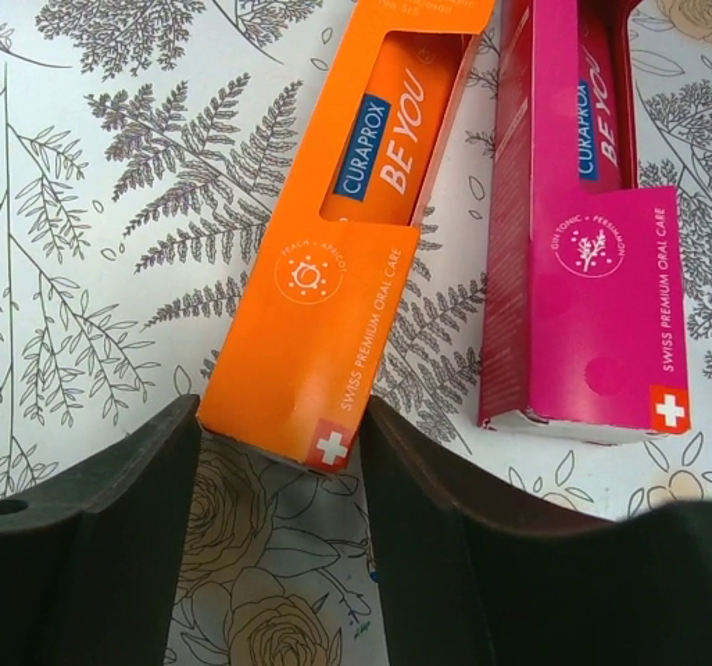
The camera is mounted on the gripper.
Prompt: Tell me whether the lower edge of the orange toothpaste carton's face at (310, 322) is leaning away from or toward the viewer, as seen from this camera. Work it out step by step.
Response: Normal (right, down, forward): [-0.04, -0.28, -0.96]
Result: Toward.

